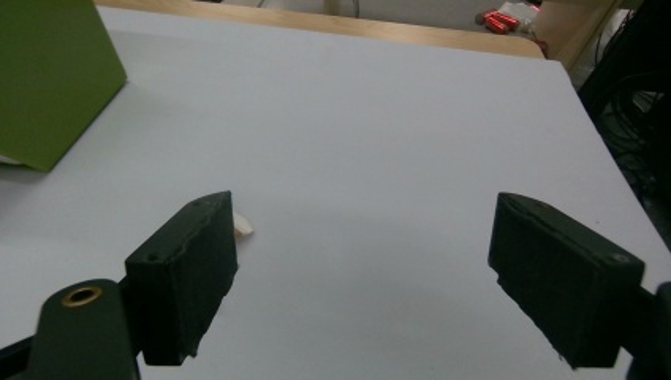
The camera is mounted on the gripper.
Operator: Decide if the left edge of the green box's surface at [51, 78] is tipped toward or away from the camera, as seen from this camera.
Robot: Toward
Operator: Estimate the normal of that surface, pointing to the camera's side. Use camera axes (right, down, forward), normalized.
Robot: [0.99, 0.11, -0.02]
